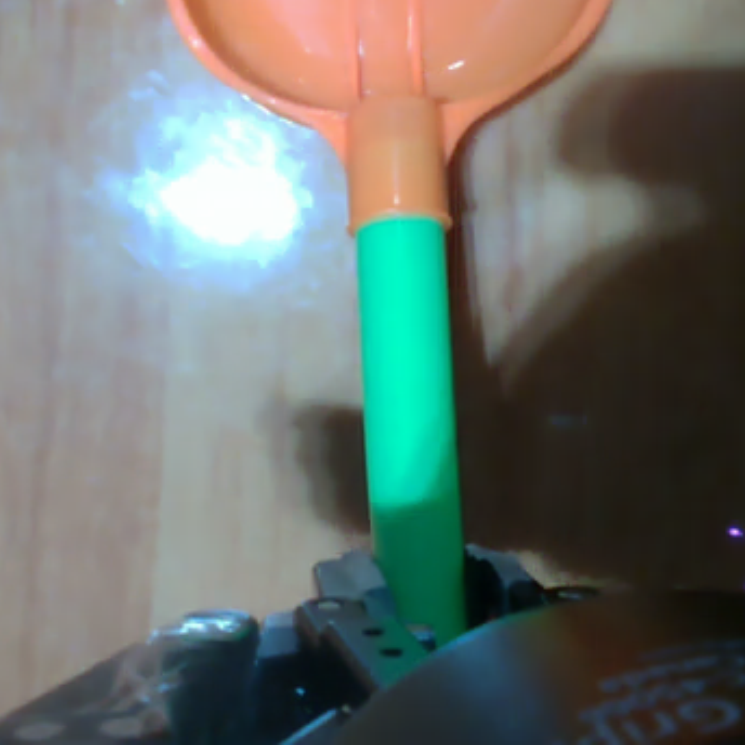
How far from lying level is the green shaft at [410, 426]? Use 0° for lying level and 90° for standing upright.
18°.
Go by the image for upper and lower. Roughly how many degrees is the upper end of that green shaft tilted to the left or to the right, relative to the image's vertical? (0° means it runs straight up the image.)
To the left by 4°.
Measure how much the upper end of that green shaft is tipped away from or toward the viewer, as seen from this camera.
Away from the viewer by 4°.
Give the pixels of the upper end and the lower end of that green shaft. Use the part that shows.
[396, 218] and [425, 642]
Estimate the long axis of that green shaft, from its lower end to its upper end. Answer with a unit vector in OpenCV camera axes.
[-0.06, -0.99, 0.13]
